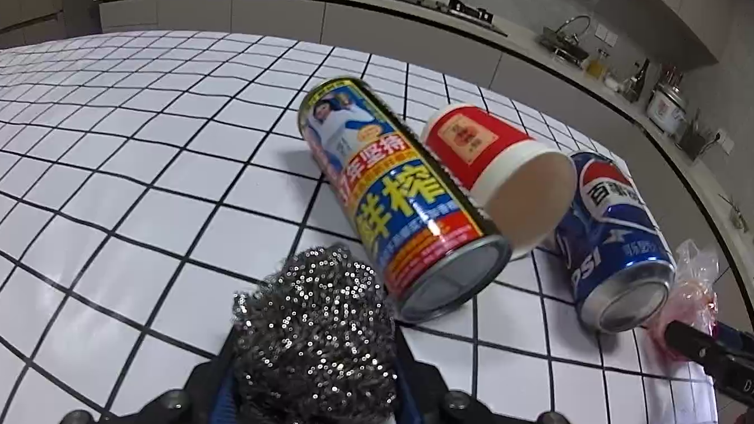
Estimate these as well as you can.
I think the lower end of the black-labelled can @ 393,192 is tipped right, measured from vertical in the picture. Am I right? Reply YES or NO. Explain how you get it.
Ends: lower 461,303; upper 317,86
Result: YES
